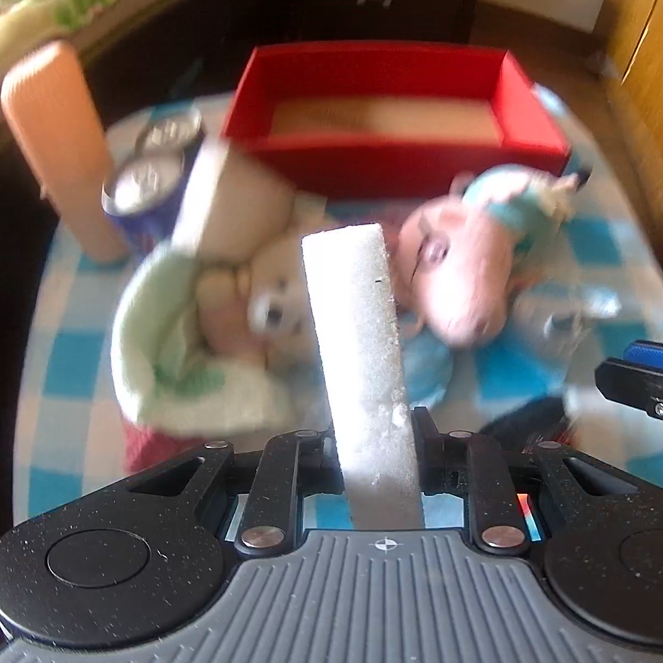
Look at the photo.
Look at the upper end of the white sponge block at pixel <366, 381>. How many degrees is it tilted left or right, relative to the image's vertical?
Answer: 7 deg left
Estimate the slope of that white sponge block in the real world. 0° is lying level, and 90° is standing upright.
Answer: 26 deg
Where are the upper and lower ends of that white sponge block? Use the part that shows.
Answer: <347, 226> and <388, 534>
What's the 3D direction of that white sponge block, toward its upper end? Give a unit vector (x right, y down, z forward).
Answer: [-0.12, -0.99, 0.00]
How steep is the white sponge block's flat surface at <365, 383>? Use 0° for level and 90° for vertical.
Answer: 27 deg
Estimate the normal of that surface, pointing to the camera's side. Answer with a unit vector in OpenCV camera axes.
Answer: [-0.10, 0.01, -0.99]
